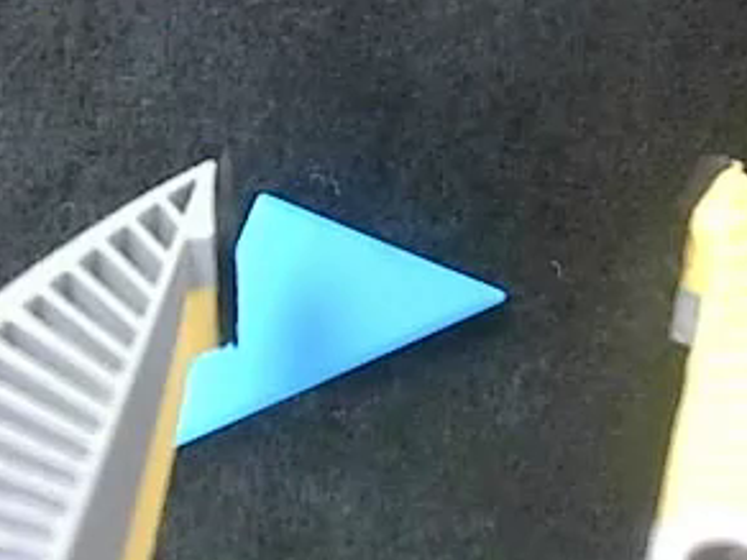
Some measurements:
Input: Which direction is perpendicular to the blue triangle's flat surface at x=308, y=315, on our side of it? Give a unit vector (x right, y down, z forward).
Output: [0.10, 0.14, -0.98]
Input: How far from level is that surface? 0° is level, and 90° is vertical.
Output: 2 degrees.
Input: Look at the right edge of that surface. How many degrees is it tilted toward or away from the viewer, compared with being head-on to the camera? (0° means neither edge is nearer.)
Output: Away by 3 degrees.
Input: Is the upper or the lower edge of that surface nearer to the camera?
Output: Upper.
